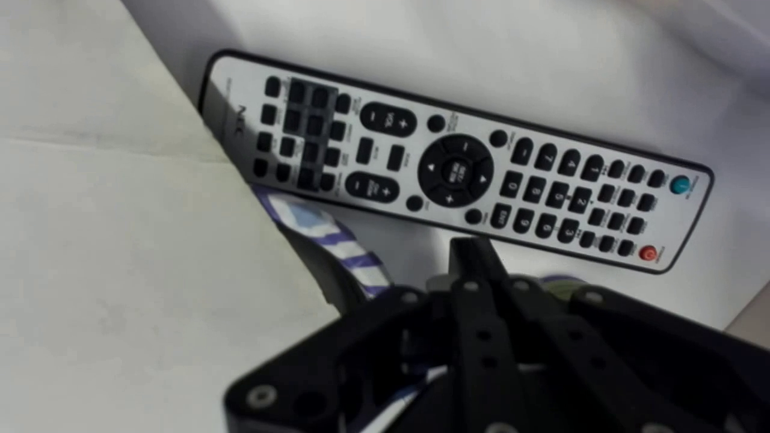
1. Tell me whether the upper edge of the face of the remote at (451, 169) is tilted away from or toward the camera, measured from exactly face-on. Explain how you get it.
Normal (right, down, forward): [0.05, 0.31, -0.95]
Result: toward the camera
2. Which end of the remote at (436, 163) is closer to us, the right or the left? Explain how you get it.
Ends: right (694, 232); left (199, 99)
Axis, left to right (right, down, forward): [0.96, 0.24, 0.13]
Result: the left end
